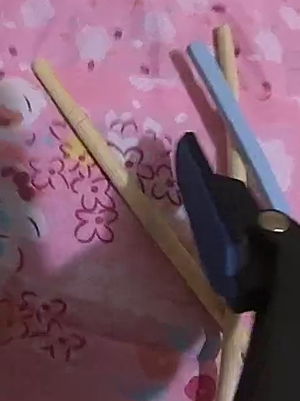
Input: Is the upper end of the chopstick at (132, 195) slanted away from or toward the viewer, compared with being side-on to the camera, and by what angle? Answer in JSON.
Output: {"direction": "away", "degrees": 6}
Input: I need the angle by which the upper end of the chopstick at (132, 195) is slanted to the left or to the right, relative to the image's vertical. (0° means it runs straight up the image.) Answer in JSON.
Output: {"direction": "left", "degrees": 37}
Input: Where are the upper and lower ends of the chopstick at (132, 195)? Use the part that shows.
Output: (35, 59) and (232, 325)
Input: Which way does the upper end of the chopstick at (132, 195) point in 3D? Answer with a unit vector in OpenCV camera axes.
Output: (-0.59, -0.80, 0.06)
